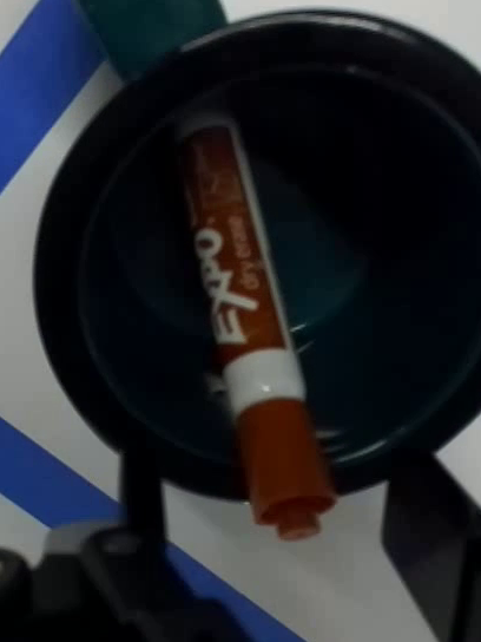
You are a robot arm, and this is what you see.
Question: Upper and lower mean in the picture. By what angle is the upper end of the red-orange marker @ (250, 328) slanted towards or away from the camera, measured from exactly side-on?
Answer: 30° away

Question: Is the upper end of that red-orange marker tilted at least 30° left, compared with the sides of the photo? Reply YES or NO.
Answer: NO

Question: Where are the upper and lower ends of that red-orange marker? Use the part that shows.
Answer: (198, 112) and (301, 538)

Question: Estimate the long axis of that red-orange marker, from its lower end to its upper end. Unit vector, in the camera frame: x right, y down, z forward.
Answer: [-0.20, -0.85, 0.49]

